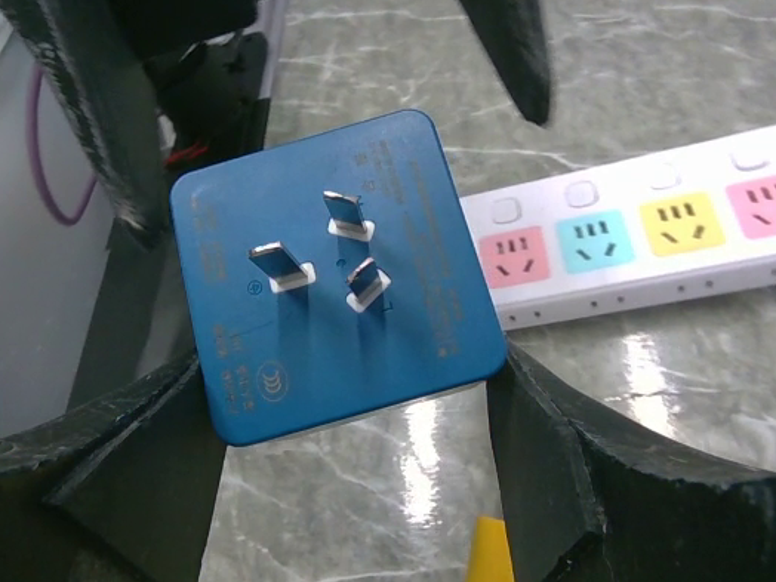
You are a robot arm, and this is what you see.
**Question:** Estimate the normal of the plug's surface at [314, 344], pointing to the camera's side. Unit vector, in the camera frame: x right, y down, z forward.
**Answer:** (-0.07, -0.22, -0.97)

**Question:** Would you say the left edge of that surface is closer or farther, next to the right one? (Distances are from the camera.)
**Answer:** farther

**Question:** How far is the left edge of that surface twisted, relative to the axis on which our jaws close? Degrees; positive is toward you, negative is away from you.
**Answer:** -4

